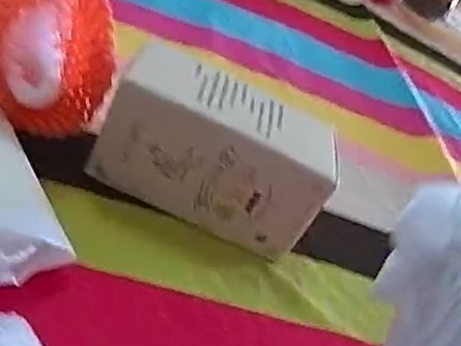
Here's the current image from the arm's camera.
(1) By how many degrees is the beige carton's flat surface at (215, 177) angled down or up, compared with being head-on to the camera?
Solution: Down by 30°.
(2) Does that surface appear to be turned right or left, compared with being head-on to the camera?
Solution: Left.
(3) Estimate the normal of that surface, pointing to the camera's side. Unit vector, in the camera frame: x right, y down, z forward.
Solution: x=-0.12, y=0.50, z=-0.86
